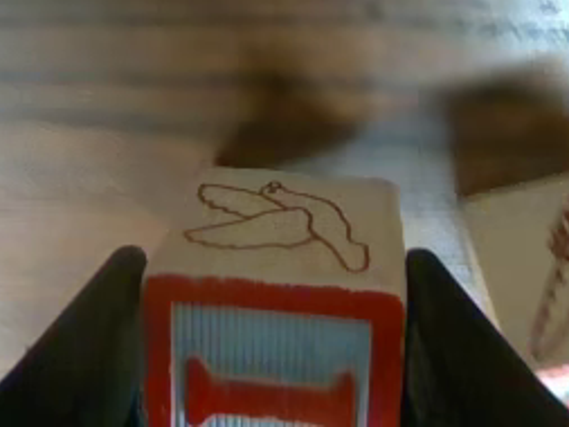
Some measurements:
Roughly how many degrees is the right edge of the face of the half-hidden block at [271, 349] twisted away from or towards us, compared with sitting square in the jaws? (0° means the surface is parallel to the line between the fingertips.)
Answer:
Towards us by 3°
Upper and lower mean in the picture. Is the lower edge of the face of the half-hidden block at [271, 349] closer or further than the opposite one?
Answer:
Further
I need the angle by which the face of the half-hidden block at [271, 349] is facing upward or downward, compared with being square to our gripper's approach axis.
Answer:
Upward by 13°
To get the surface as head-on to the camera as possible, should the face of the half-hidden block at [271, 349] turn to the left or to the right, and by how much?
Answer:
Turn it to the right by 4°
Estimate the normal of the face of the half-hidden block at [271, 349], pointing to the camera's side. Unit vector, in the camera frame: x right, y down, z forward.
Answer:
[-0.04, 0.45, -0.89]
